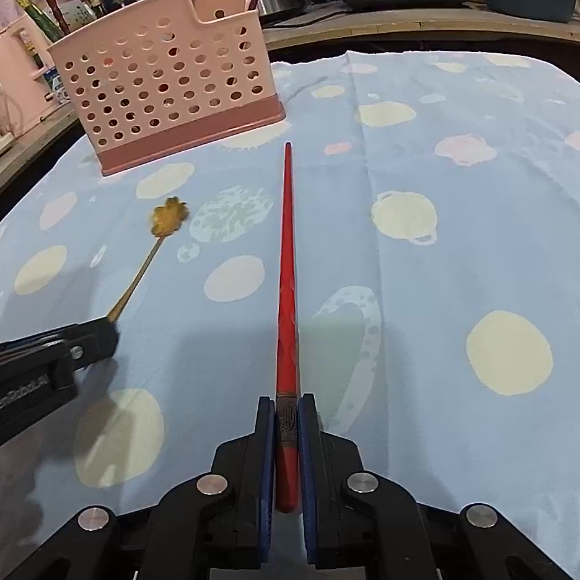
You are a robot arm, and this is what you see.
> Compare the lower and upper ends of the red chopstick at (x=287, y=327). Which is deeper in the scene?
Upper.
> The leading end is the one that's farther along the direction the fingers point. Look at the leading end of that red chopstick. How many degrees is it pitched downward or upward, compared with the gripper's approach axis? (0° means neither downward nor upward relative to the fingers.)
Up by 34 deg.
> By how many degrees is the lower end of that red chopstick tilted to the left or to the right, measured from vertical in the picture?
0 deg.
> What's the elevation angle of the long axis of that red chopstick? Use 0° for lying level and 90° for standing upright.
2 deg.
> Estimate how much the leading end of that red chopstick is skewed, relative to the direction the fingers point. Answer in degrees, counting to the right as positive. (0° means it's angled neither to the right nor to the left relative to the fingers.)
0
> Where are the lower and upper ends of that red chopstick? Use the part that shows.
(x=286, y=512) and (x=287, y=142)
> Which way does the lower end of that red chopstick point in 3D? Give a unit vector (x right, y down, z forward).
[0.00, 0.71, -0.71]
